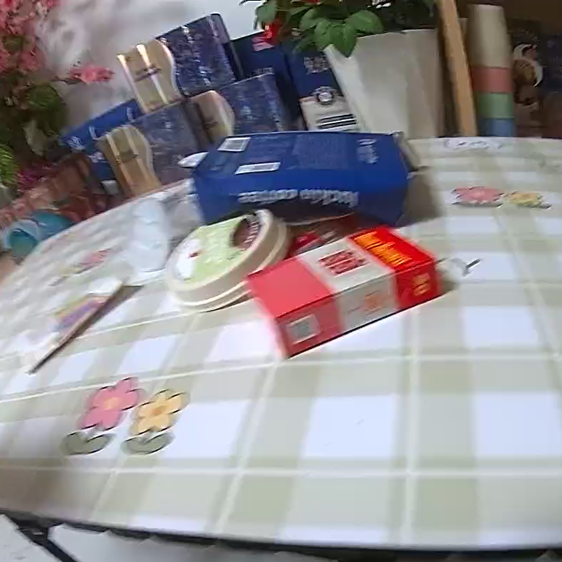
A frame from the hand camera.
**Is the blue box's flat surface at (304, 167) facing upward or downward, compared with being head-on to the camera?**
up

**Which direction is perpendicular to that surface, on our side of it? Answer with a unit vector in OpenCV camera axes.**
x=-0.09, y=-0.80, z=-0.59

